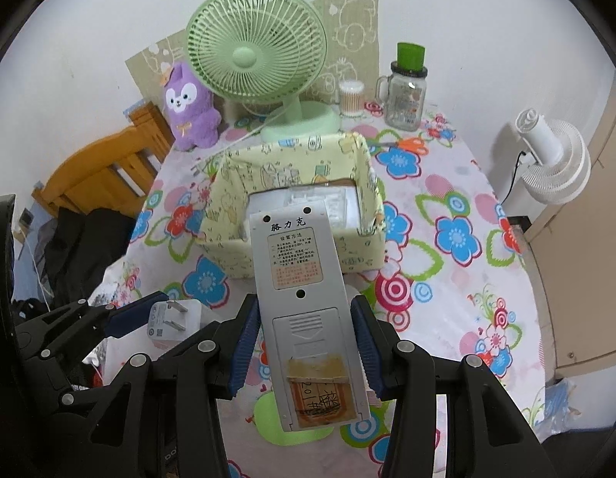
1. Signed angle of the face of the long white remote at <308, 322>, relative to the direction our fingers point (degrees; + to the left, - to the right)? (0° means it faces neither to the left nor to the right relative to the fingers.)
6
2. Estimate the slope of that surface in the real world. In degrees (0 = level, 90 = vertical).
9°
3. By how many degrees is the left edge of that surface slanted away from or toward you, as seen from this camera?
5° away from me
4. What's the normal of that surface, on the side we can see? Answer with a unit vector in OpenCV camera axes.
[-0.08, -0.36, -0.93]
